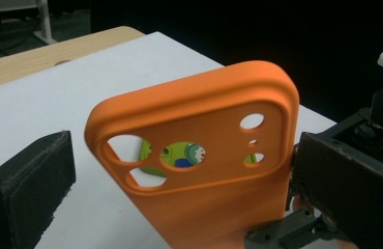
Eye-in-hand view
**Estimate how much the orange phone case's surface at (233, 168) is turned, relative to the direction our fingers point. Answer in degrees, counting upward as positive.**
-22

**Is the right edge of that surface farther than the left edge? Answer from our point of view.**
Yes

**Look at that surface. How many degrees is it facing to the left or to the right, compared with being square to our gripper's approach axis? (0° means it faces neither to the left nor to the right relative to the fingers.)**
To the right by 2 degrees

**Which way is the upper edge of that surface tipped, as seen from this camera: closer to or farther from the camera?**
Closer to the camera

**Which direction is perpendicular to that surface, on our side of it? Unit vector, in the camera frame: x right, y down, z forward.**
(0.12, 0.64, -0.76)

